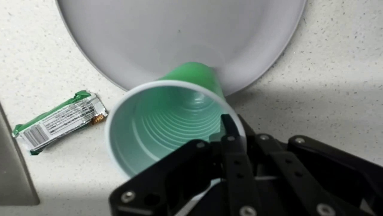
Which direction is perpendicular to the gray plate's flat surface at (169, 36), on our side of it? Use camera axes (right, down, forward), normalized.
[-0.05, 0.39, -0.92]
